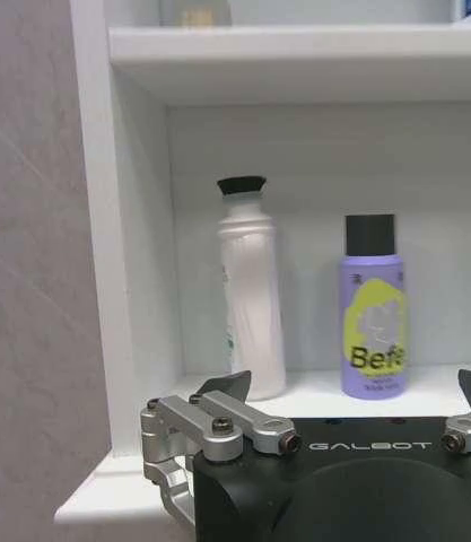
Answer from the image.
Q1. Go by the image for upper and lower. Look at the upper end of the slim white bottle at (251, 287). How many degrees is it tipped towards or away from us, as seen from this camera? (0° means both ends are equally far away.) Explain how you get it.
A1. Ends: upper (241, 176); lower (261, 400)
Axis, lower to upper (right, down, forward): (-0.09, -0.99, -0.06)
Result: 6 degrees towards

